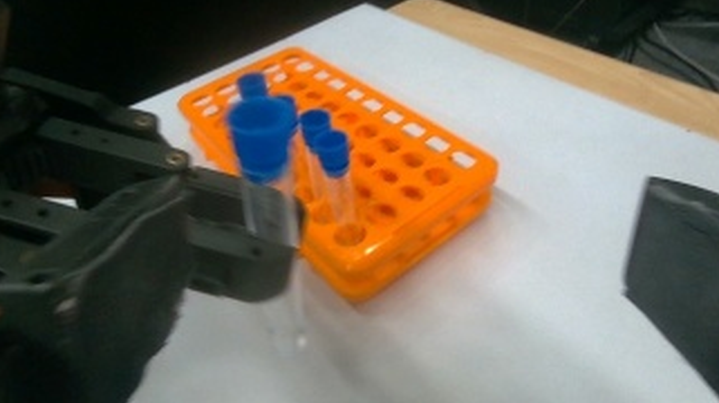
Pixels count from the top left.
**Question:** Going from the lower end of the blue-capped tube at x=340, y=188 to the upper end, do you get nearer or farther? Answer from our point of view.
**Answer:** nearer

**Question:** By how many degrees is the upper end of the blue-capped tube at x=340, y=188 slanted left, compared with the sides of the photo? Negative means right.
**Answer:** 11

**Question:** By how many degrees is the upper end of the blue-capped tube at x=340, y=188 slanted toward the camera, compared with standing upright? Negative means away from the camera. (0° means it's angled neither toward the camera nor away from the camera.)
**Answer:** 5

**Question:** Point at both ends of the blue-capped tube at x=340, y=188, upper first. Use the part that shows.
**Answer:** x=329, y=130 and x=351, y=245

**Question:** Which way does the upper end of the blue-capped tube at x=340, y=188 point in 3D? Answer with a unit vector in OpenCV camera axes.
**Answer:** (-0.10, -0.64, -0.76)

